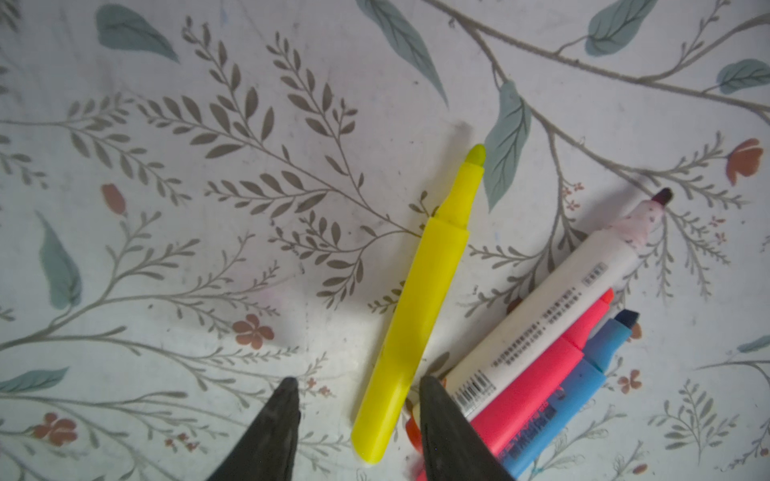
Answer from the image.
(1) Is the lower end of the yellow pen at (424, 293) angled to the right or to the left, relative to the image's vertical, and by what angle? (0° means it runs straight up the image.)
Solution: 21° to the left
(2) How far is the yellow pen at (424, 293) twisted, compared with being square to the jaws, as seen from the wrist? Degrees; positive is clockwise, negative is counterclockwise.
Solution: 19
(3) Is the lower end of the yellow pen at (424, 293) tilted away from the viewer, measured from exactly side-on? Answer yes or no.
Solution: yes
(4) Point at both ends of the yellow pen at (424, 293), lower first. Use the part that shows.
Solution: (361, 458) and (480, 144)
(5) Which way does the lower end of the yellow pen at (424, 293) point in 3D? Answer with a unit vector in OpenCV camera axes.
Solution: [-0.33, 0.93, 0.17]
